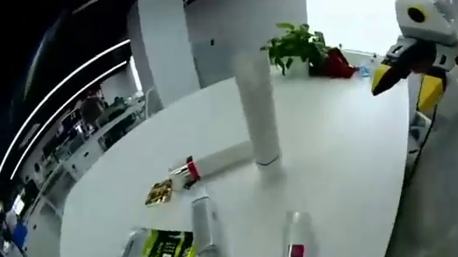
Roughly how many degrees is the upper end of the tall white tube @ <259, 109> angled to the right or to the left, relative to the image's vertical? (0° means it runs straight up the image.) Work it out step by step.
Ends: upper <248, 51>; lower <270, 168>
Result: 11 degrees left
